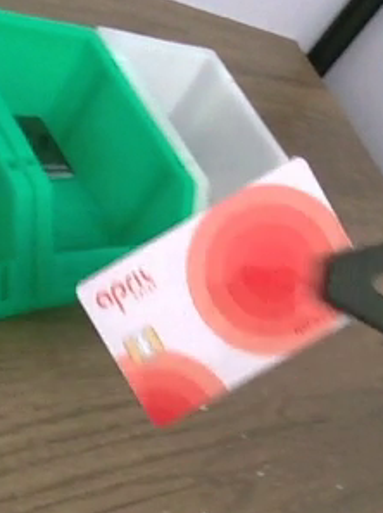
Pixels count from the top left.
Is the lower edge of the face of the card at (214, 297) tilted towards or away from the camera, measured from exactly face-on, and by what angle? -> 2° towards the camera.
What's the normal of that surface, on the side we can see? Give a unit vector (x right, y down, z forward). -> (-0.12, -0.09, -0.99)
